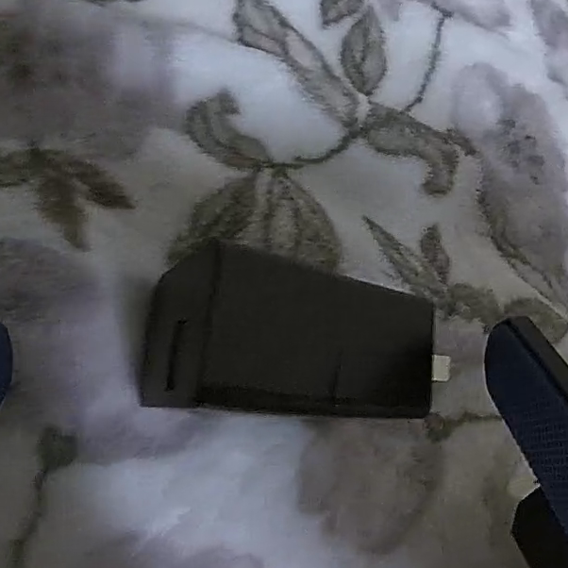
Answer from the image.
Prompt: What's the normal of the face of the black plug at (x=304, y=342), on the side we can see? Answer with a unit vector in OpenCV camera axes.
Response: [0.52, -0.17, -0.84]

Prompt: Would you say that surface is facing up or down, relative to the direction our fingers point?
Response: up

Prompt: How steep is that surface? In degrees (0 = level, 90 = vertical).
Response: 8°

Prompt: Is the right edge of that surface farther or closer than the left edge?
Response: farther

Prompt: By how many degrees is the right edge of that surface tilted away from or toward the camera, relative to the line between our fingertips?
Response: 26° away

